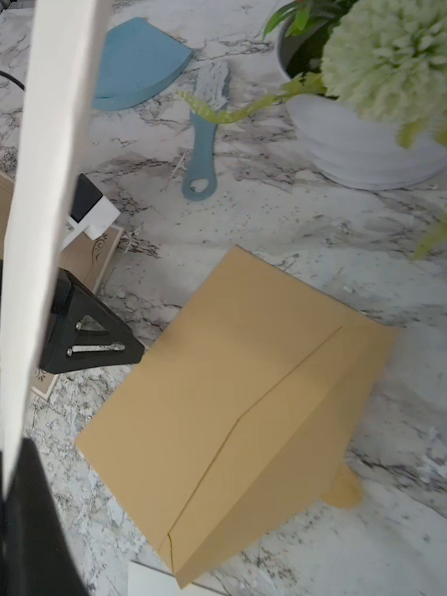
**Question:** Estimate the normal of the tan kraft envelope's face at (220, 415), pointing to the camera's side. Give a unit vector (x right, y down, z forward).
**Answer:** x=-0.20, y=-0.43, z=-0.88

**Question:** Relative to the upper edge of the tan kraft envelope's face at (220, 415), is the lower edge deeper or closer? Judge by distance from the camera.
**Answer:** Closer.

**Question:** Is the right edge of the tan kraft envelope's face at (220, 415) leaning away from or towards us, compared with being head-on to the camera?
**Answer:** Towards.

